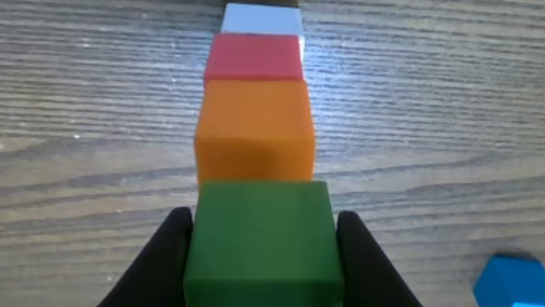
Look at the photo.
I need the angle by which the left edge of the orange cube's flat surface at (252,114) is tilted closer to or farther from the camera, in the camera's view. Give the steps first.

Normal (right, down, forward): (0.05, -0.65, -0.76)
Result: 2° closer to the camera

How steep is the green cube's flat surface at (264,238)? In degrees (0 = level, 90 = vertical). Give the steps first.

Normal (right, down, forward): (0.01, -0.73, -0.69)
Up: (0.01, 0.58, -0.81)
Result: 82°

